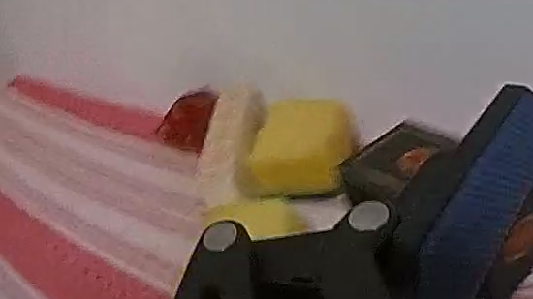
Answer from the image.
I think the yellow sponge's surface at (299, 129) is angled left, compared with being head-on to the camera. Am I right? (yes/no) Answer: Yes
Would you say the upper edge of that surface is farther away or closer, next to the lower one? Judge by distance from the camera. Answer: Farther away
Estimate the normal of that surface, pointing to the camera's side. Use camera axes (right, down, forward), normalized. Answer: [-0.31, -0.84, -0.44]
